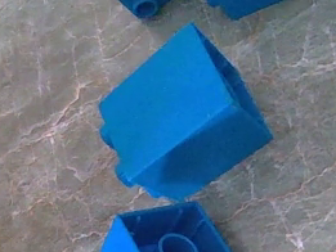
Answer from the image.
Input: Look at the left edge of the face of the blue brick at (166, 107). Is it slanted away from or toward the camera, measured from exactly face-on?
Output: away
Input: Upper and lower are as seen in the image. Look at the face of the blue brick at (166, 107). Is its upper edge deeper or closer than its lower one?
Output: deeper
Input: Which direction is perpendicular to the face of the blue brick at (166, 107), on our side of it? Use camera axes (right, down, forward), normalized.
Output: (-0.52, -0.34, -0.79)
